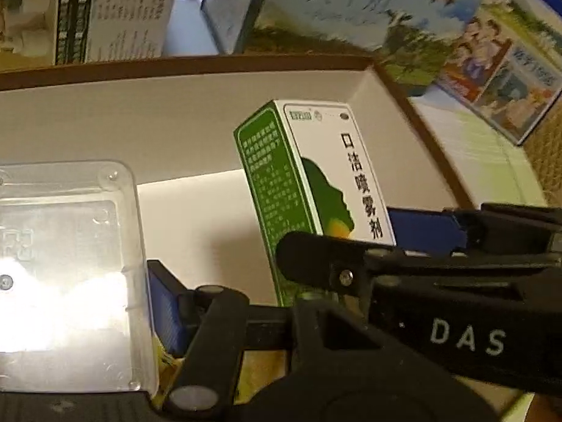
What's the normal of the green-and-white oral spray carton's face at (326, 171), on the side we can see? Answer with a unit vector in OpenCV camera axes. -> x=0.62, y=-0.31, z=-0.72
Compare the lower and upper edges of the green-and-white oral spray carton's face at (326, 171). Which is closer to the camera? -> lower
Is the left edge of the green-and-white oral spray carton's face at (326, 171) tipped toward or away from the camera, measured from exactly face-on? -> toward
